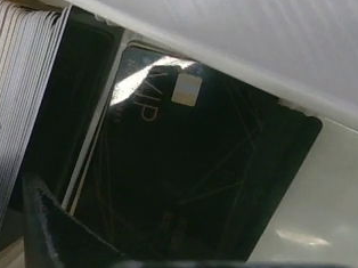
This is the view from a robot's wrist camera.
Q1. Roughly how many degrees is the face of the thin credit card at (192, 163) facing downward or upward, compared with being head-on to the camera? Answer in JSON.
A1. {"direction": "down", "degrees": 11}

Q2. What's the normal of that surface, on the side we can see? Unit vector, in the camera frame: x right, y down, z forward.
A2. [-0.03, 0.14, -0.99]

